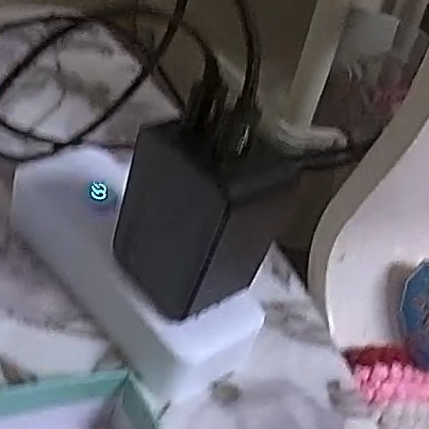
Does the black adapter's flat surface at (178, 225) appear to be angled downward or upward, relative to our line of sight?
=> down
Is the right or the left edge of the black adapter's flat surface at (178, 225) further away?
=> left
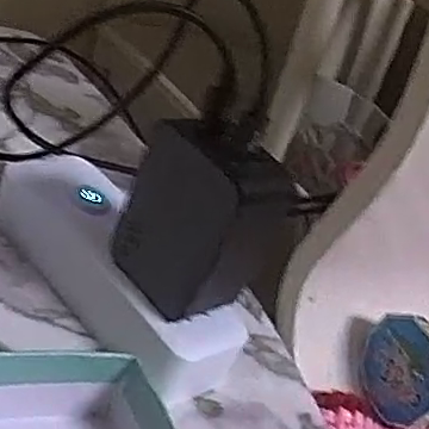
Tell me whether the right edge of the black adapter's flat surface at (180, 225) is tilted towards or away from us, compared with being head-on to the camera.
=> towards
